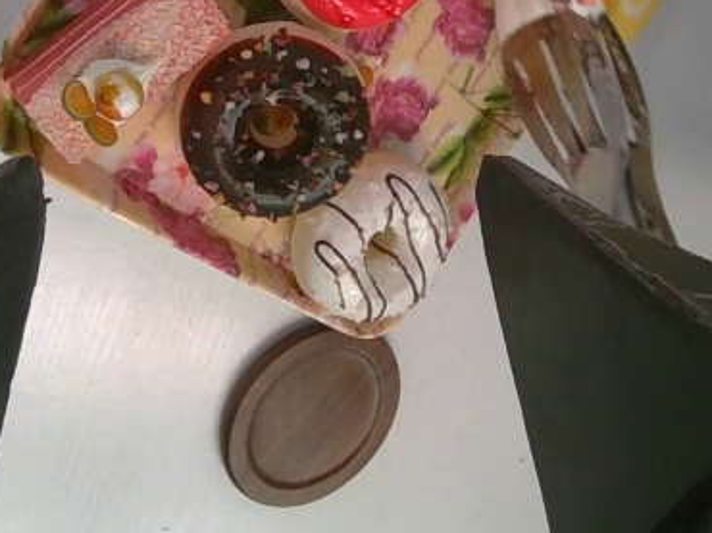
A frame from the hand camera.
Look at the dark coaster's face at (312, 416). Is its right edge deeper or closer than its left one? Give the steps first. Normal (right, down, forward): x=0.55, y=0.42, z=-0.72
Result: deeper
